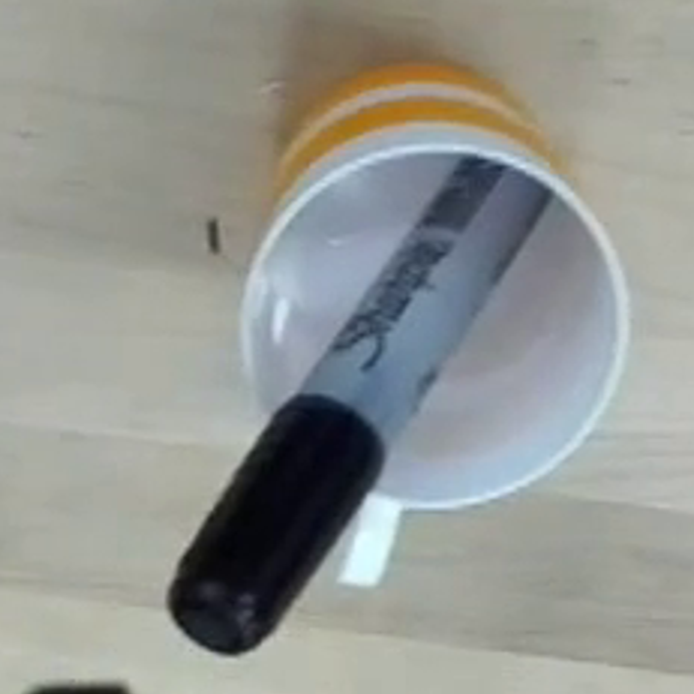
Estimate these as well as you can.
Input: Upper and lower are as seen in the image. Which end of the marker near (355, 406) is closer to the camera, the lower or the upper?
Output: The lower end
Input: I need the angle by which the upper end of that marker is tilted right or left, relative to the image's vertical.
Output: 34° right
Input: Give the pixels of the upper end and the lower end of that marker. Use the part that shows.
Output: (517, 169) and (194, 640)
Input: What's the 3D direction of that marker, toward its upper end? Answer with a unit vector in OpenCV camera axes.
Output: x=0.45, y=-0.63, z=0.63
